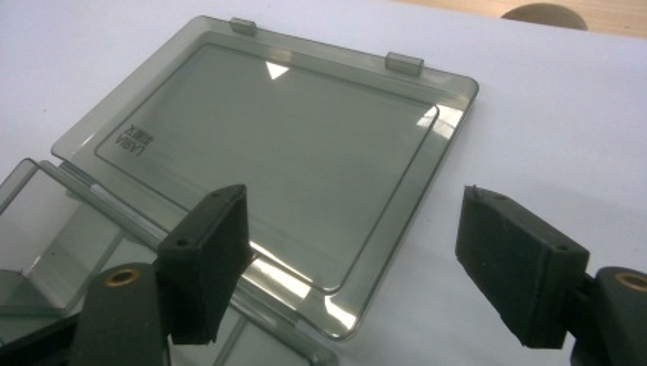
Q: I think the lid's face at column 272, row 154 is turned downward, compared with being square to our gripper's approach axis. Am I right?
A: no
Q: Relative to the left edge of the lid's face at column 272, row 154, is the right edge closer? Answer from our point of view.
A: yes
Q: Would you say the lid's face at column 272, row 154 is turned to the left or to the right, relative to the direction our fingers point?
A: left
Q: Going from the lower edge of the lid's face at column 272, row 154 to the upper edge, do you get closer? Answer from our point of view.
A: no
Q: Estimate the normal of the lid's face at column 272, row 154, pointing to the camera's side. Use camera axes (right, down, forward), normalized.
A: (-0.26, -0.37, -0.89)
